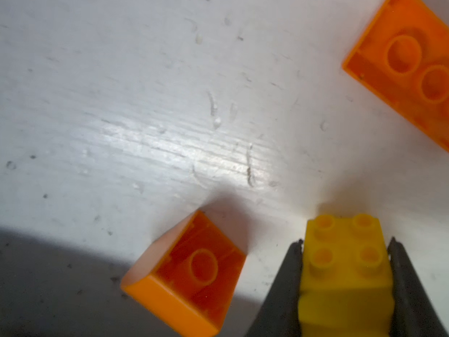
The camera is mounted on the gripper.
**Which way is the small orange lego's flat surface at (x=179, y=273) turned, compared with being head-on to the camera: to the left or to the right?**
Right.

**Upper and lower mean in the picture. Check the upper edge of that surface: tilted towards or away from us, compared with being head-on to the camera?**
Away.

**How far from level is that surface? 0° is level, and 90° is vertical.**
88 degrees.

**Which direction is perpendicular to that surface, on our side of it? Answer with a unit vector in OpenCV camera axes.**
x=0.67, y=-0.48, z=-0.57

